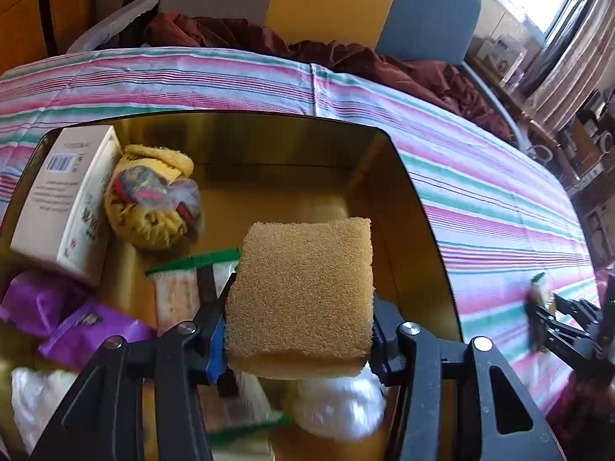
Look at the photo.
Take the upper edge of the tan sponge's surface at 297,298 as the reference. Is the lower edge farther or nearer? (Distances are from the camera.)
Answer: Nearer.
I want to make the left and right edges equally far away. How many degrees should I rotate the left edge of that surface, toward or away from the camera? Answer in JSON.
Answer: {"turn": "toward", "degrees": 3}
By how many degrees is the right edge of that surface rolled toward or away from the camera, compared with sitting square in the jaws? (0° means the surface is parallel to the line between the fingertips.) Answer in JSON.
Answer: {"direction": "toward", "degrees": 4}
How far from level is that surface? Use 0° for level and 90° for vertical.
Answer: 20°.
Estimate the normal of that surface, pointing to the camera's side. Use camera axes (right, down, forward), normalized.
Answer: (-0.02, -0.61, -0.79)
